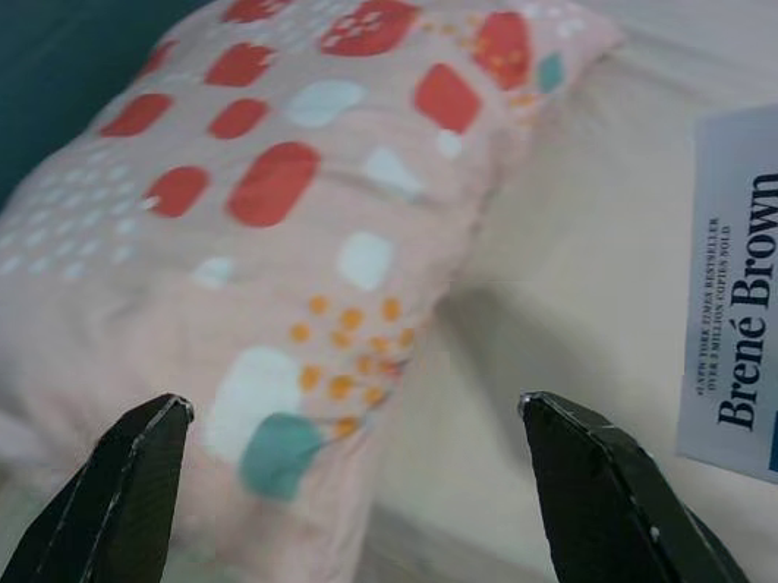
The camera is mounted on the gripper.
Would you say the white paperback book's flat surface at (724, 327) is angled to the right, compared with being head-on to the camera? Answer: Nope.
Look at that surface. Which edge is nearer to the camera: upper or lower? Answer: Upper.
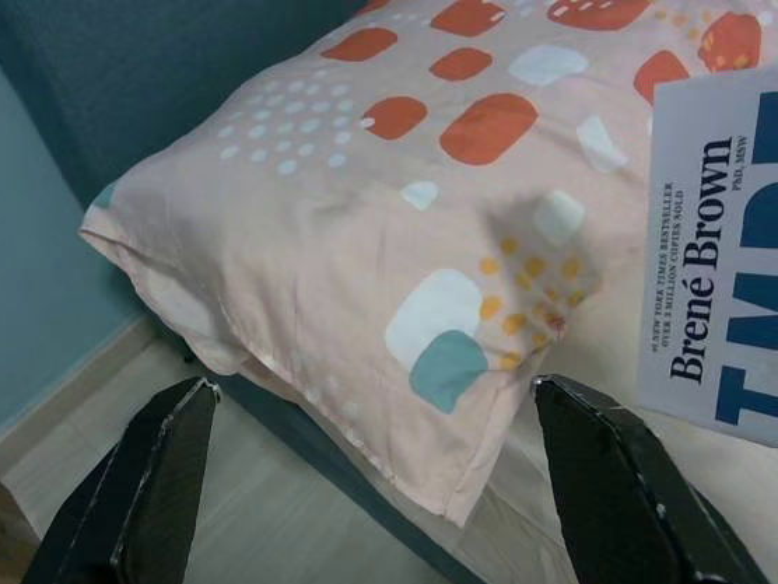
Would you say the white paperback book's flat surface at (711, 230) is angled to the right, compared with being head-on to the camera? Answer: Nope.
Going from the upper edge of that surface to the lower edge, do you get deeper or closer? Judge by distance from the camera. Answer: Deeper.
